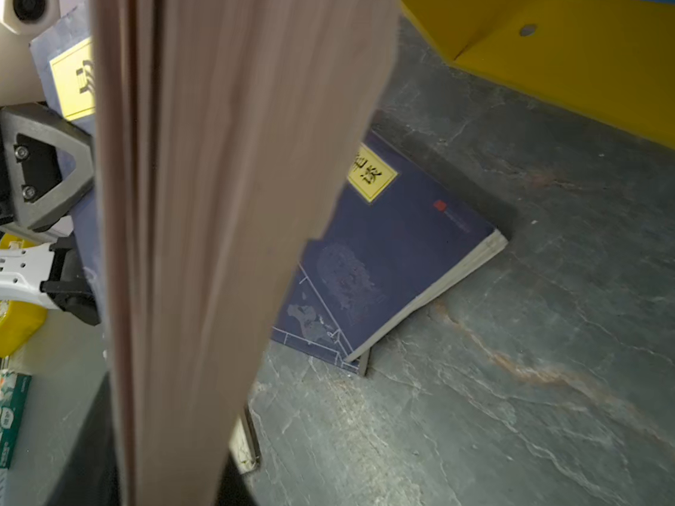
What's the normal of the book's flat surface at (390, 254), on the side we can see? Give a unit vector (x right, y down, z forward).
(-0.56, -0.30, -0.77)
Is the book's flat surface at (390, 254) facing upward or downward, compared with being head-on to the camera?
Up.
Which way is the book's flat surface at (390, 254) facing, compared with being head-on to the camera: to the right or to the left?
Left.
